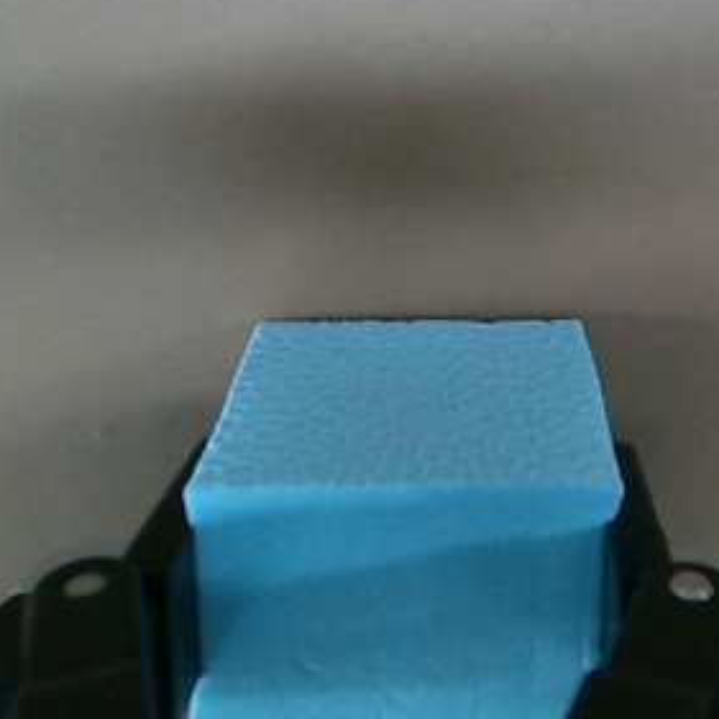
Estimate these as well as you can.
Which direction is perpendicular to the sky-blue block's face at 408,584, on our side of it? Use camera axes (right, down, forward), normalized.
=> [-0.06, 0.33, -0.94]
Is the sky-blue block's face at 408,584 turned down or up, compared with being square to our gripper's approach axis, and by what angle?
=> 1 degree down.
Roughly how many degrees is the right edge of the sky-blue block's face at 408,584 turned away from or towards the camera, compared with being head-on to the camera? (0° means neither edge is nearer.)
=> 1 degree towards the camera.
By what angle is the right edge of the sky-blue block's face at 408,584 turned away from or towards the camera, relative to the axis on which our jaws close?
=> 3 degrees away from the camera.
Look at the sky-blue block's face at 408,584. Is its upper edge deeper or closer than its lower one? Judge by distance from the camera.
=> Closer.
